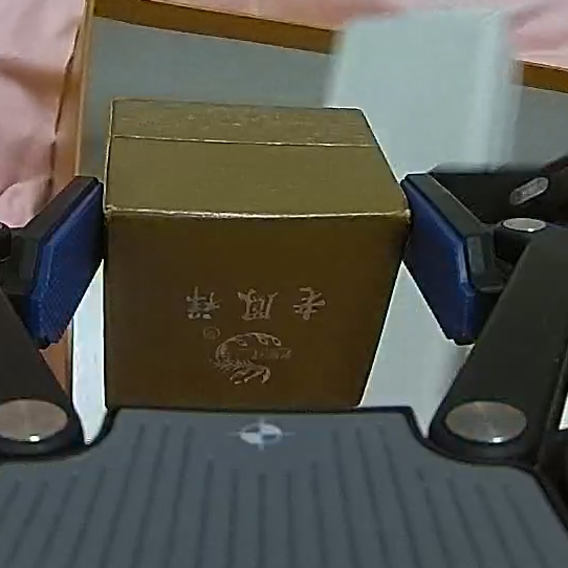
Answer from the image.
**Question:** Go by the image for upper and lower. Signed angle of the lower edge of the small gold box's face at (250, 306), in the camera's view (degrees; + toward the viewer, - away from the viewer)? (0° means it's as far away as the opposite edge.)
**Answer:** -41

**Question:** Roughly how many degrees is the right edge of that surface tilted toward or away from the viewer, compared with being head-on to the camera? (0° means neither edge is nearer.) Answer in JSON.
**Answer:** {"direction": "away", "degrees": 5}

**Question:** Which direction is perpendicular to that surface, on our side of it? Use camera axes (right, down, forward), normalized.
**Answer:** x=0.11, y=0.64, z=-0.76

